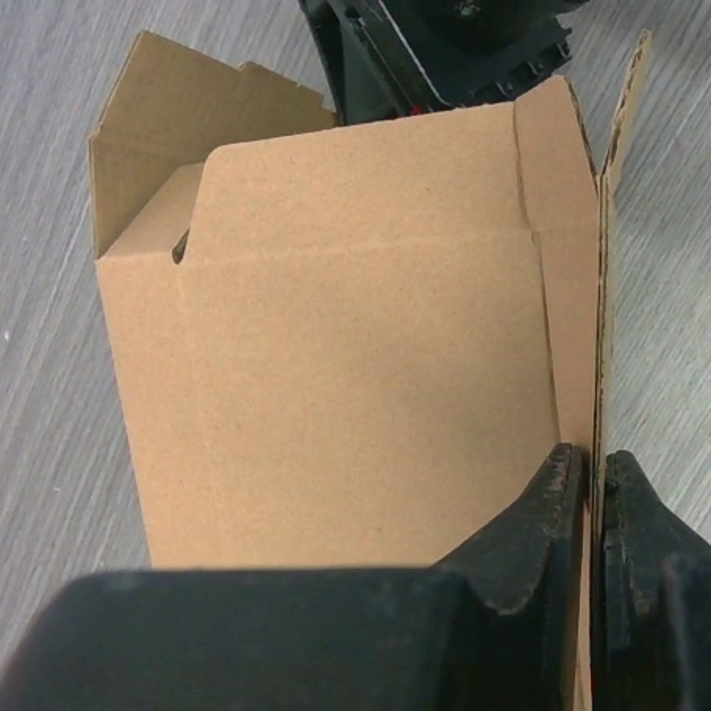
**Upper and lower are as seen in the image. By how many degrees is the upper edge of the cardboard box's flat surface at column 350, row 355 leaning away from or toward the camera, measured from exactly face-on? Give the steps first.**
Normal (right, down, forward): x=-0.53, y=0.07, z=-0.84
Result: Toward by 5°

